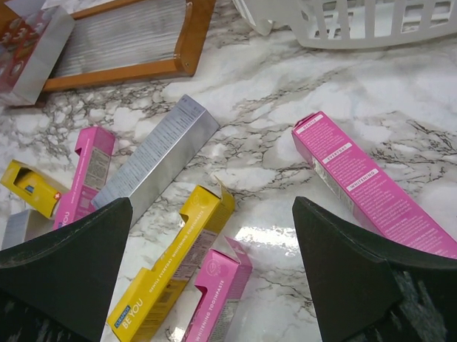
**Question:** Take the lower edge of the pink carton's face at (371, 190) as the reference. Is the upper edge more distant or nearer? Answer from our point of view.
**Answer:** more distant

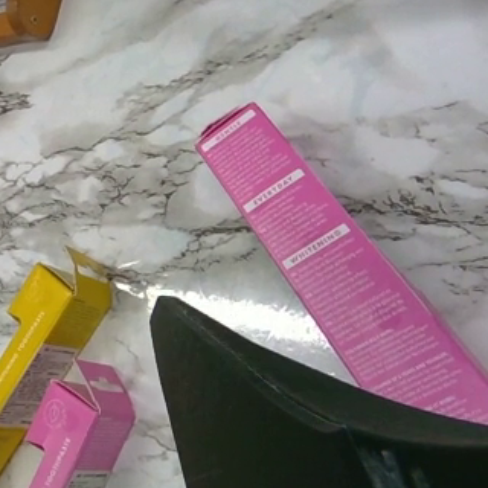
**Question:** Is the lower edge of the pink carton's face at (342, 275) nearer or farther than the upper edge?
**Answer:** nearer

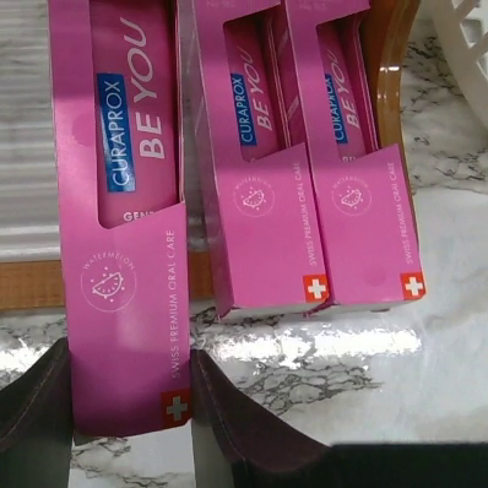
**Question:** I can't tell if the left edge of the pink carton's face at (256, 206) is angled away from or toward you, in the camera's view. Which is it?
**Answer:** toward

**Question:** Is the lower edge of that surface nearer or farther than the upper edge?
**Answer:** nearer

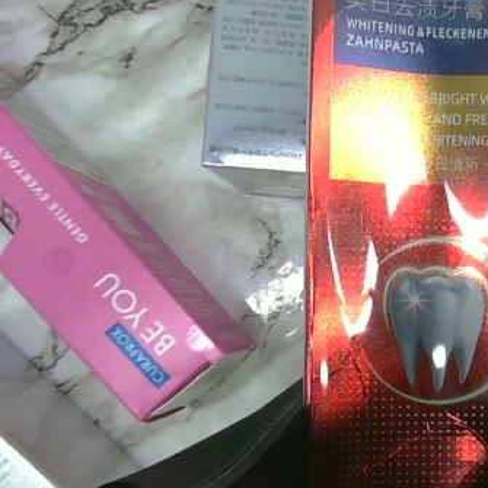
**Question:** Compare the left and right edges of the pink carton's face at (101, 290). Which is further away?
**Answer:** left

